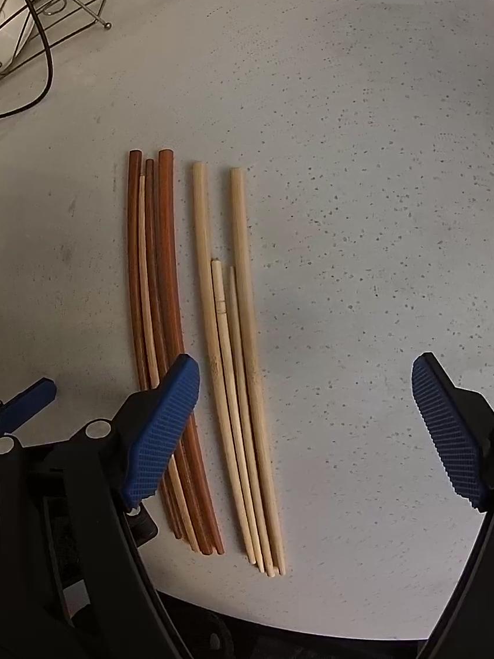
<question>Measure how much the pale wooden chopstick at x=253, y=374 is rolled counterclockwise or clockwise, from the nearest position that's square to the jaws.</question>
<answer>5° counterclockwise.</answer>
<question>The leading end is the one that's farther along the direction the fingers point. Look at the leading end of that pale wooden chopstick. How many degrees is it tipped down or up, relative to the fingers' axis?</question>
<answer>74° up.</answer>
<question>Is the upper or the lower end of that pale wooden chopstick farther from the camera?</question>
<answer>Lower.</answer>
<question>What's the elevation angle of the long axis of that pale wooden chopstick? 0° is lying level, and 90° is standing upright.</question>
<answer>0°.</answer>
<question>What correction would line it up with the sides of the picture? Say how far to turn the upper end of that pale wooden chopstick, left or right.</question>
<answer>Turn it 6° right.</answer>
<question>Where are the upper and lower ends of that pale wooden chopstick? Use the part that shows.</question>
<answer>x=237, y=168 and x=283, y=574</answer>
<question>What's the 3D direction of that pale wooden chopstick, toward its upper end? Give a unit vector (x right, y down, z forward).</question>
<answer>(-0.09, -0.99, -0.13)</answer>
